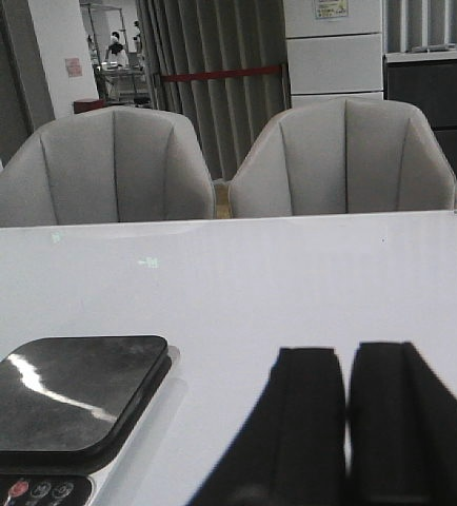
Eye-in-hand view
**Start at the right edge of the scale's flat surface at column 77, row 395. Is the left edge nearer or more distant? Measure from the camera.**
more distant

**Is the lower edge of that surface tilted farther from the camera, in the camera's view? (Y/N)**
N

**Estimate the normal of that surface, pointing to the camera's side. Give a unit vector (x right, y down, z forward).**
x=-0.13, y=-0.92, z=-0.36

